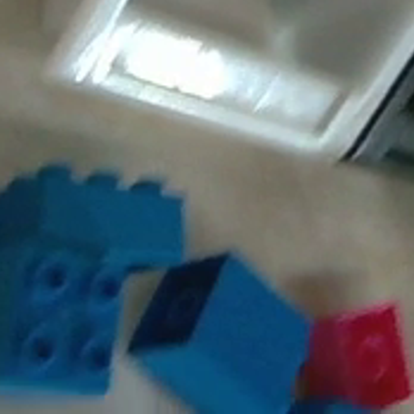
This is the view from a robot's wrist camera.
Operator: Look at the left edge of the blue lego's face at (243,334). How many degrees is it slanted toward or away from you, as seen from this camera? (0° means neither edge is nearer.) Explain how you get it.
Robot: Normal (right, down, forward): (0.62, -0.17, -0.76)
Result: 41° toward
